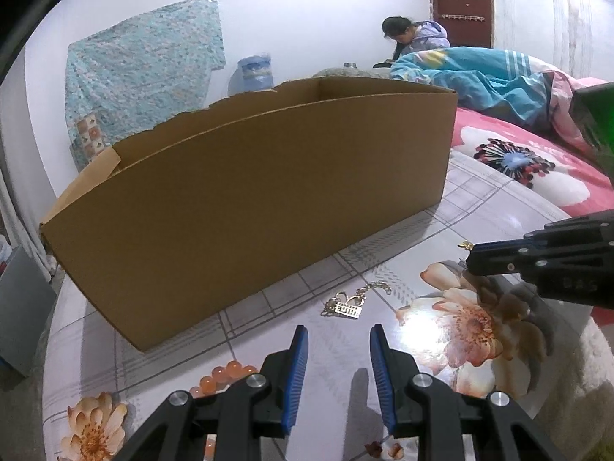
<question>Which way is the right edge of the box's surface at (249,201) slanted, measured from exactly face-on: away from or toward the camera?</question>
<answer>away from the camera</answer>
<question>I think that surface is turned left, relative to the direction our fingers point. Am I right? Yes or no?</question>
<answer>no</answer>
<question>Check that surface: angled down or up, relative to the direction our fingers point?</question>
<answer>down</answer>
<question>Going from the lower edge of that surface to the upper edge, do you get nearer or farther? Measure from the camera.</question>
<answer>nearer</answer>
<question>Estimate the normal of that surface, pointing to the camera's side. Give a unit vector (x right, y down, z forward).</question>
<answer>[0.48, 0.51, -0.71]</answer>
